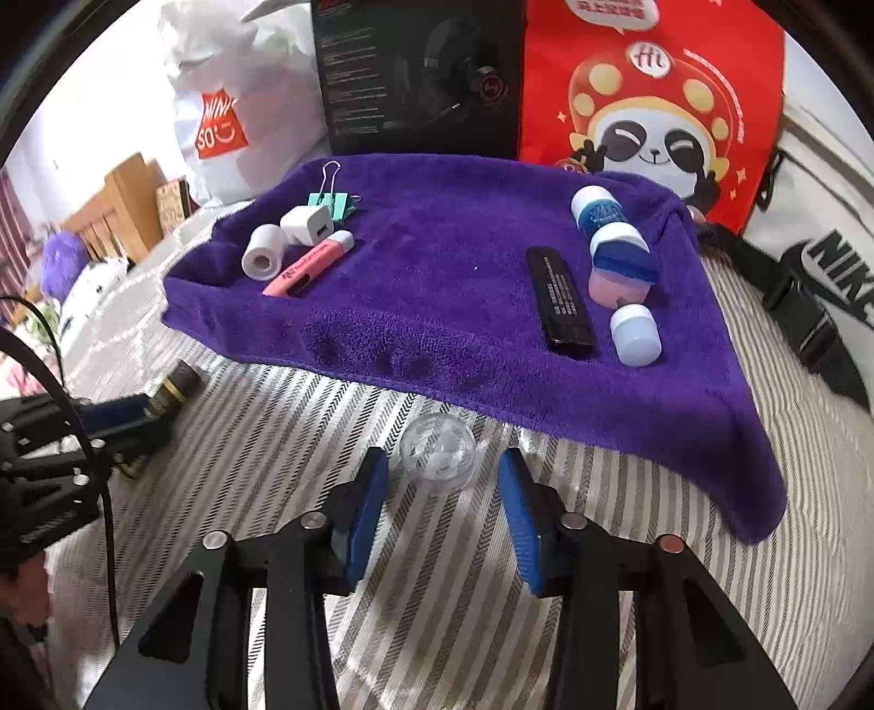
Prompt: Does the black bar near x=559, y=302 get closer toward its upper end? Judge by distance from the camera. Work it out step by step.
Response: Ends: upper x=538, y=244; lower x=577, y=361
Axis, lower to upper (right, down, forward): x=0.01, y=-0.79, z=0.61
Result: No

